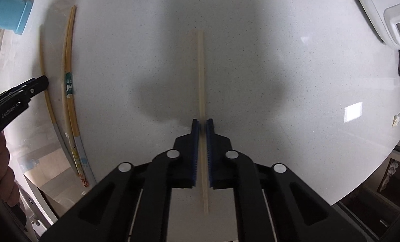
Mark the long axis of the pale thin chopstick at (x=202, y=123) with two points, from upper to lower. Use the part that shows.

(x=200, y=30) and (x=205, y=214)

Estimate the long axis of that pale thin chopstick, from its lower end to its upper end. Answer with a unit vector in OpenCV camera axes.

(-0.03, -0.97, -0.26)

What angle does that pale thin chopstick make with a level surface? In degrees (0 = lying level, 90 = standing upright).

0°

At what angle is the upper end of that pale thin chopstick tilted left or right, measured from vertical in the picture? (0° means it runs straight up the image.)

2° left

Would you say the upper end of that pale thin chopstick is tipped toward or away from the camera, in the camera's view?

toward

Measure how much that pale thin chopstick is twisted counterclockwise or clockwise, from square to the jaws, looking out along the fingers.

2° counterclockwise

